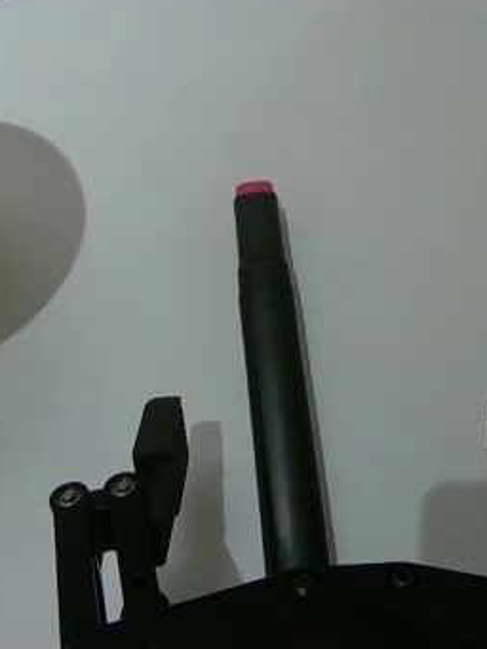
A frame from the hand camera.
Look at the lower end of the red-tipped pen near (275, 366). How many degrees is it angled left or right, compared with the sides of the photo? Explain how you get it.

Ends: lower (296, 571); upper (256, 180)
Result: Right by 6°.

